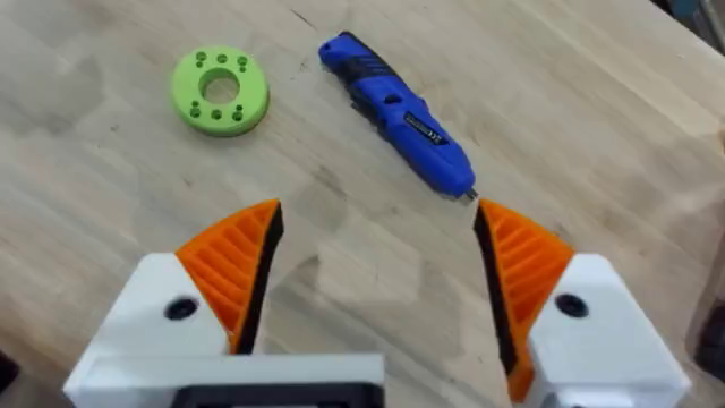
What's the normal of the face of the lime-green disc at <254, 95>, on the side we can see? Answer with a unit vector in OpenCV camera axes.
(0.16, -0.18, -0.97)
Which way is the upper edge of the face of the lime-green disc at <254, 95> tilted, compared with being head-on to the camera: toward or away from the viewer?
Away.
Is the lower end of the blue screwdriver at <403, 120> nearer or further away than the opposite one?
Nearer.
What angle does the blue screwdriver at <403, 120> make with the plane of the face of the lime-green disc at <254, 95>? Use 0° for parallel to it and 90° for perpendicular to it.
3°.
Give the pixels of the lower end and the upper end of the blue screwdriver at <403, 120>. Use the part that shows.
<473, 198> and <329, 38>
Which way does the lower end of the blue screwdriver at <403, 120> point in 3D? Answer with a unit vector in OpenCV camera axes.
(0.65, 0.75, -0.09)
